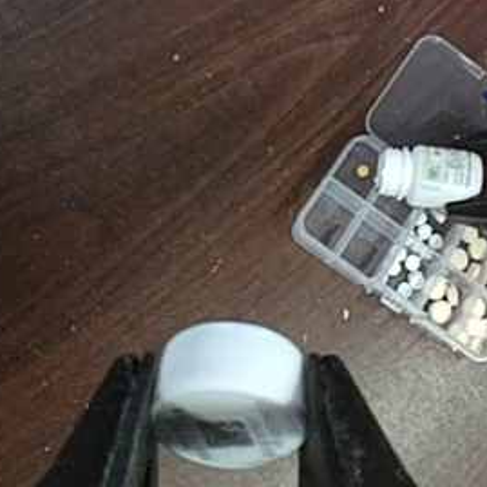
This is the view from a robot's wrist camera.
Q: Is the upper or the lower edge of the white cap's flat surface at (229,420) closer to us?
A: Upper.
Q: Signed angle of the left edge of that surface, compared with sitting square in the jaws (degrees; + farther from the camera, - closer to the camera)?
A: 5
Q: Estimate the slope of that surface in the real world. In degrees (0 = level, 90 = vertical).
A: 49 degrees.
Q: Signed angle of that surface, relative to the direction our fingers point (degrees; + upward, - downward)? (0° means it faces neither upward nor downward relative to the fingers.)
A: 3
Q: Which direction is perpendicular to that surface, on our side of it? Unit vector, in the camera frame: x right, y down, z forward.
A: (-0.07, 0.61, -0.79)
